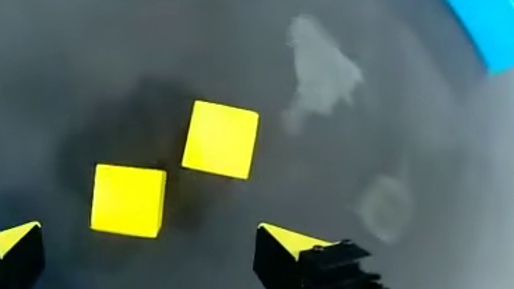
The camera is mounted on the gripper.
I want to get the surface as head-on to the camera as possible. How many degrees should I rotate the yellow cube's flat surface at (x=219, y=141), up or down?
Turn it down by 6°.
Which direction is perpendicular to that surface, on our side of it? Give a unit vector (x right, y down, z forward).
x=0.24, y=-0.09, z=-0.97
